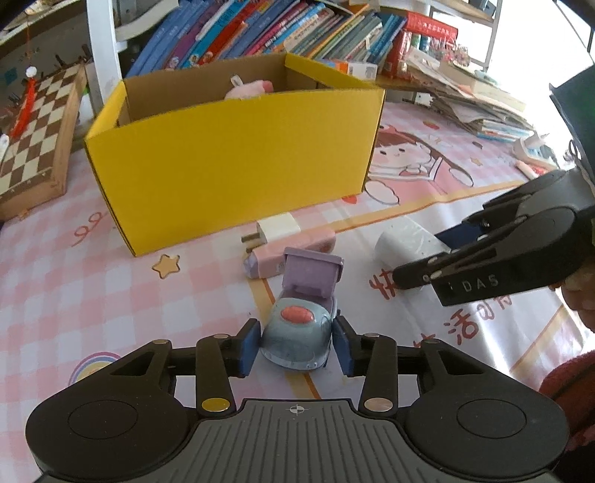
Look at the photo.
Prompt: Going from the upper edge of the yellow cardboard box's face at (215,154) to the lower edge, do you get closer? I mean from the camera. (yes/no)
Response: No

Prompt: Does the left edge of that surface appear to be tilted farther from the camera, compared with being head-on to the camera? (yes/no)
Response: No

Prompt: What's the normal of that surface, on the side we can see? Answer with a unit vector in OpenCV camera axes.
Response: [0.42, 0.69, -0.59]

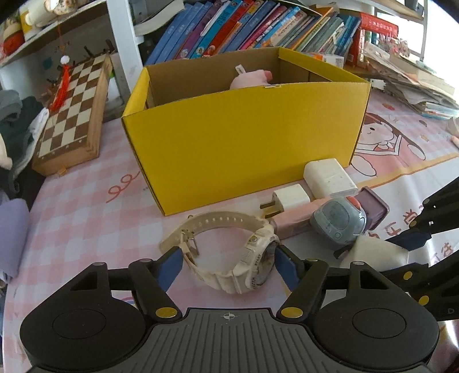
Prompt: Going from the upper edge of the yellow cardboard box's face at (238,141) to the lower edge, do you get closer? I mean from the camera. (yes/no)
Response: No

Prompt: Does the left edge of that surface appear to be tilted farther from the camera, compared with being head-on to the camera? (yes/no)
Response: No

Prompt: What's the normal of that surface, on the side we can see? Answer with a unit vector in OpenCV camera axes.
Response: [0.27, 0.67, -0.69]

